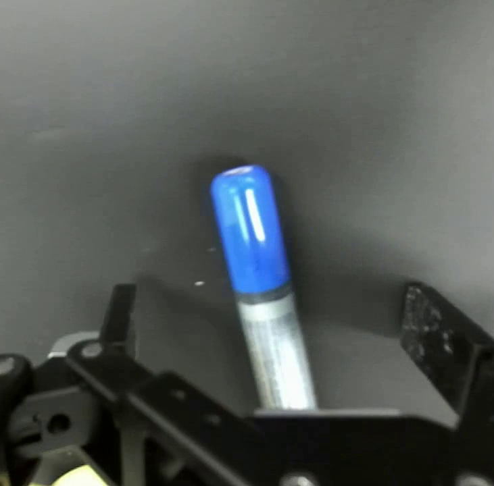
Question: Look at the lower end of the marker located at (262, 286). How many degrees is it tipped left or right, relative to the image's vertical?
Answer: 12° right

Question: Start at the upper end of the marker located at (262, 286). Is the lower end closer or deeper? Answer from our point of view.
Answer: Deeper

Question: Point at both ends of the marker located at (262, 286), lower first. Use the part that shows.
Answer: (289, 412) and (236, 167)

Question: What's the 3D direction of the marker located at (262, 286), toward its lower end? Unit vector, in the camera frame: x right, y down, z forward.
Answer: [0.20, 0.92, 0.34]

